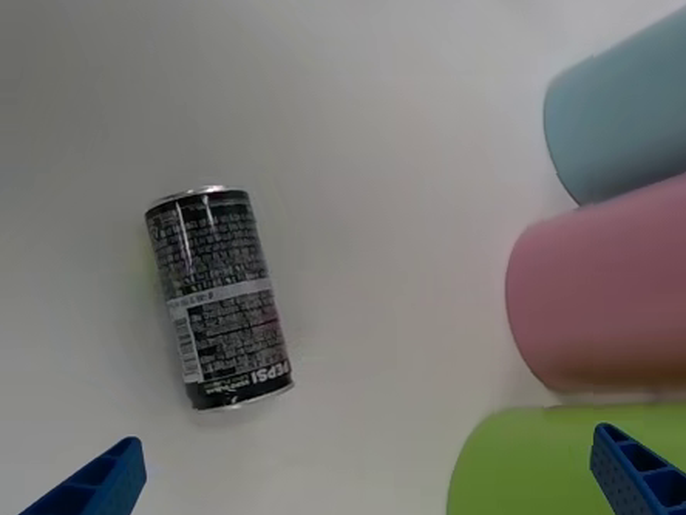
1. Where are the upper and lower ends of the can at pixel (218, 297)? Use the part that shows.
(195, 188) and (241, 404)
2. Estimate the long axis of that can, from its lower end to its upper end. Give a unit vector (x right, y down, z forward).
(-0.22, -0.97, 0.12)
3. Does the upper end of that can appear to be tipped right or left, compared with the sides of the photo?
Left.
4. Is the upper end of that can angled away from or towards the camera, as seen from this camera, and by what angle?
Away by 6 degrees.
